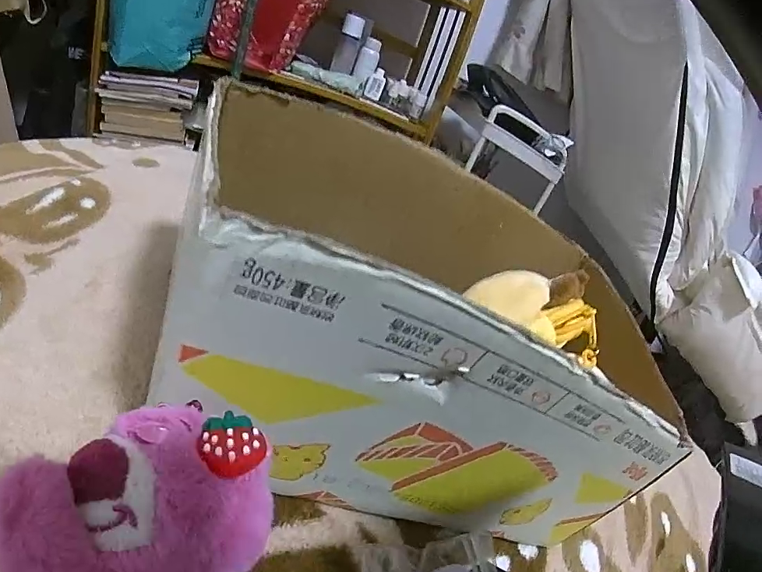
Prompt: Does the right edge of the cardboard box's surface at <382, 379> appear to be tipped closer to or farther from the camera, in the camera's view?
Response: Farther.

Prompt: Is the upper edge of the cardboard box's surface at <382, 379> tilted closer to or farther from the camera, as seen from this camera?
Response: Closer.

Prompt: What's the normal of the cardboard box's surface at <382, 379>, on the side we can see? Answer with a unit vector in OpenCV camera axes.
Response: (0.18, 0.62, -0.76)

